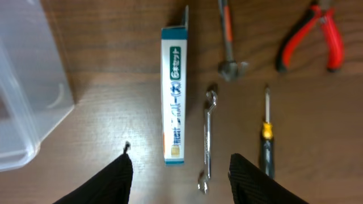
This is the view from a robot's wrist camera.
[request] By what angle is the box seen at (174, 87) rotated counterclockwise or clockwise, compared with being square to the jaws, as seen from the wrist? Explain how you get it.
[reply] Ends: upper (174, 6); lower (173, 165)
Axis, lower to upper (right, down, forward): [0.02, -0.94, -0.34]
Fingers: [0.00, -0.42, 0.91]
Result: clockwise by 1 deg
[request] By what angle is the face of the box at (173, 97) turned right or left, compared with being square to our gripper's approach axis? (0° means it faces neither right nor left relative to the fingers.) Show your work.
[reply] Normal (right, down, forward): [0.01, 0.34, -0.94]
Fingers: [0.00, -0.42, 0.91]
Result: 0 deg
